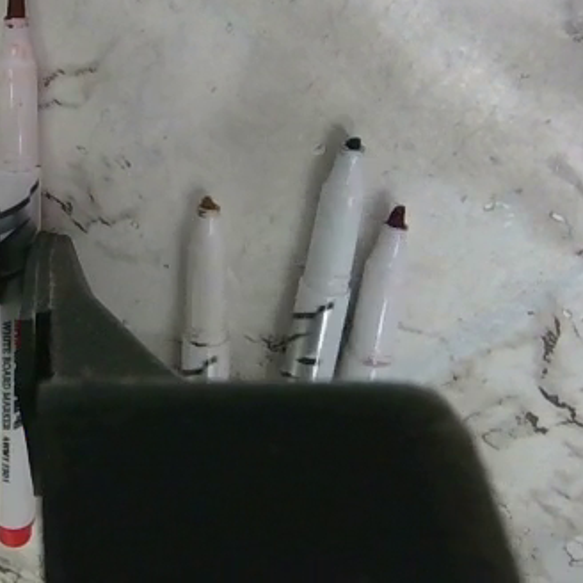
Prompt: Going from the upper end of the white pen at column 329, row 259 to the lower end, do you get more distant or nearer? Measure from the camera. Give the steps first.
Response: Ends: lower column 304, row 383; upper column 352, row 137
Axis, upper to lower (right, down, forward): (-0.18, 0.90, 0.39)
Result: More distant

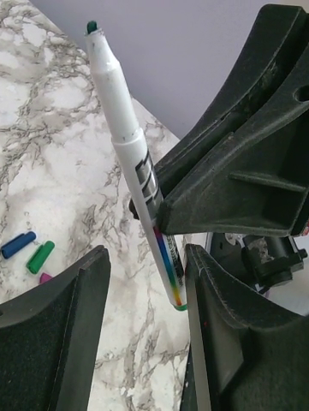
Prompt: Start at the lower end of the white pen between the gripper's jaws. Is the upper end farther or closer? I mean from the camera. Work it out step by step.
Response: Ends: upper column 90, row 22; lower column 182, row 310
Axis, lower to upper (right, down, forward): (-0.22, -0.71, -0.67)
Result: Closer

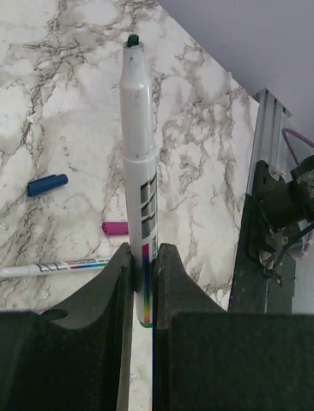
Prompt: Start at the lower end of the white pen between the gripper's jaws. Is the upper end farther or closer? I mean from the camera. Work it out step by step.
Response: Ends: upper column 133, row 34; lower column 147, row 327
Axis, lower to upper (right, down, forward): (-0.01, -0.79, -0.62)
Result: Closer

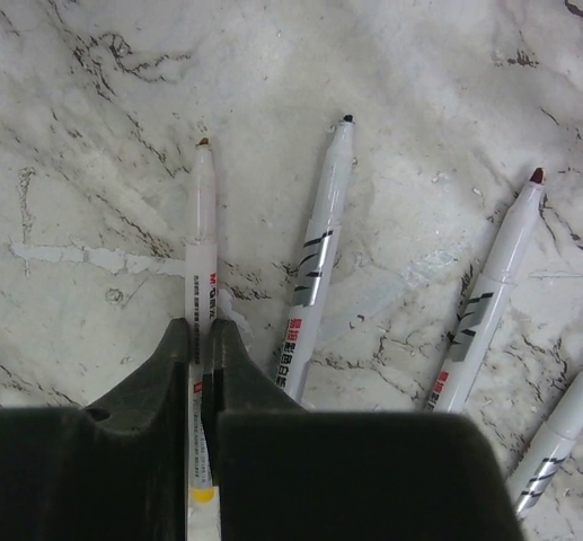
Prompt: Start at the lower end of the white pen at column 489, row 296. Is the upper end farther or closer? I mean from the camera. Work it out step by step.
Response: Ends: upper column 540, row 168; lower column 441, row 415
Axis, lower to upper (right, down, forward): (0.25, -0.94, -0.22)
Result: Closer

